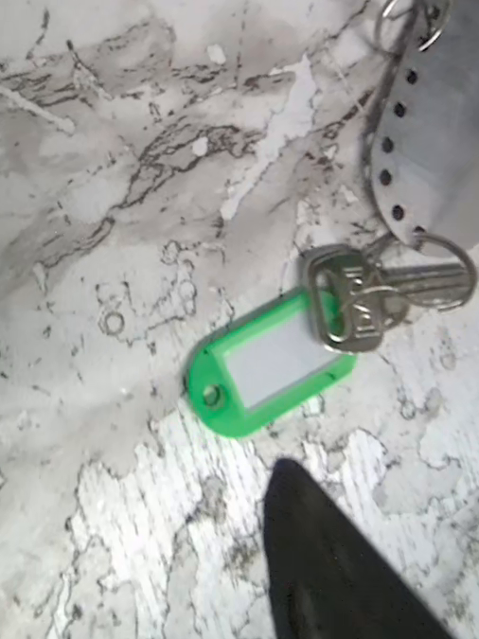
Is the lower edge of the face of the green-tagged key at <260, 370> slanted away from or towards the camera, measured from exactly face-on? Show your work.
Normal (right, down, forward): [0.47, 0.16, -0.87]
Result: Away.
